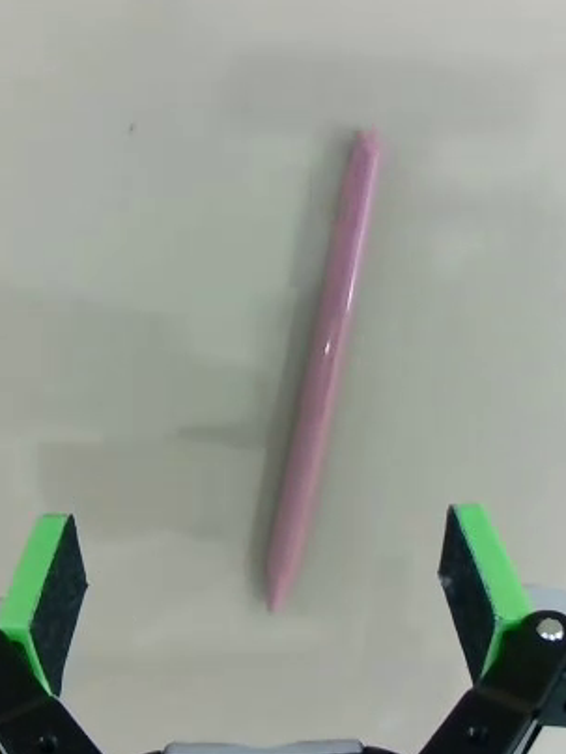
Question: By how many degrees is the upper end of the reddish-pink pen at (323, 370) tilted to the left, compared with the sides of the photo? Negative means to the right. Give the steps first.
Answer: Ends: upper (367, 130); lower (273, 609)
Result: -11

